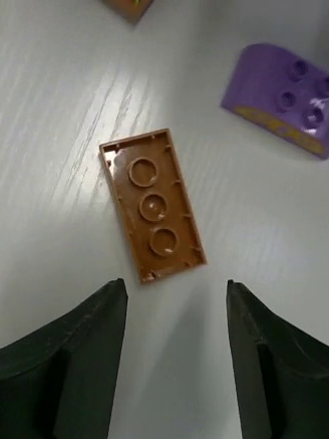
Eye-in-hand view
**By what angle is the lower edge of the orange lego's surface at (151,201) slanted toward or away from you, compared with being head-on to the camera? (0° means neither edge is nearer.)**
2° toward me.

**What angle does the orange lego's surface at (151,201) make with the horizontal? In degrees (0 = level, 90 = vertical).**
3°.

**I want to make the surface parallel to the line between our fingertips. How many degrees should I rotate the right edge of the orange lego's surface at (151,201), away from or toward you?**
Turn it 11° toward me.

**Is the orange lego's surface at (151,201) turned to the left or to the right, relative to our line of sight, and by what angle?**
5° to the right.

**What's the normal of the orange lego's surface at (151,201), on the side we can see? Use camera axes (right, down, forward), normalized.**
[0.12, 0.01, -0.99]

